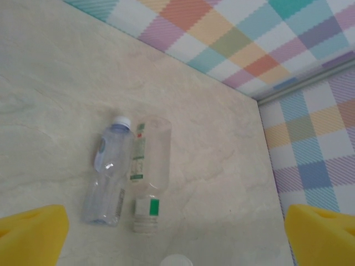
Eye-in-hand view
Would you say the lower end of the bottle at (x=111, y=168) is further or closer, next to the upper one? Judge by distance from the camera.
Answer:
closer
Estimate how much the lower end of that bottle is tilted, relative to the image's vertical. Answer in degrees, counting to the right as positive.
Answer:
-11
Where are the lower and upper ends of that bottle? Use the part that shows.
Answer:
(x=100, y=224) and (x=121, y=116)
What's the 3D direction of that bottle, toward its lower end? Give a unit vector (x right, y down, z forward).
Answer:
(-0.04, 0.88, -0.48)
